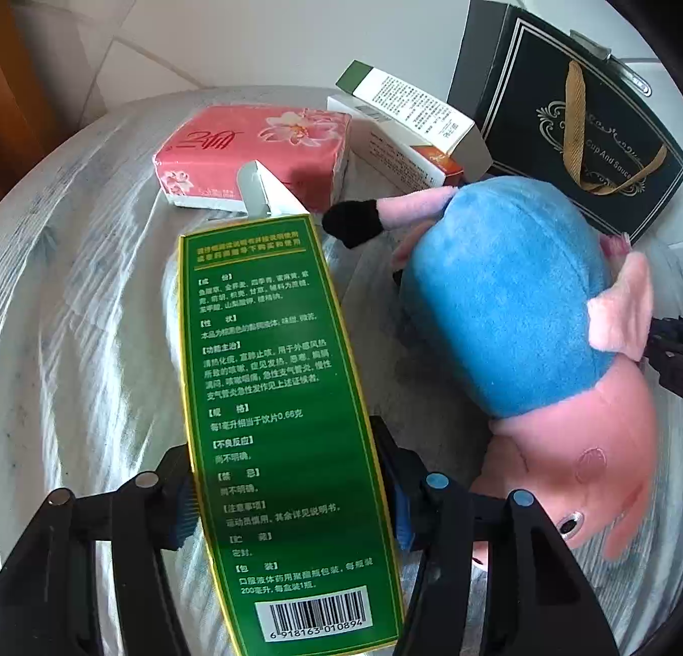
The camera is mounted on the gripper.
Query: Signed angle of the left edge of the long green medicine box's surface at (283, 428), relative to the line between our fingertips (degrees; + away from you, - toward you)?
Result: 2
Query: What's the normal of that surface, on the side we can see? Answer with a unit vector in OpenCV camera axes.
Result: [0.14, -0.44, -0.89]
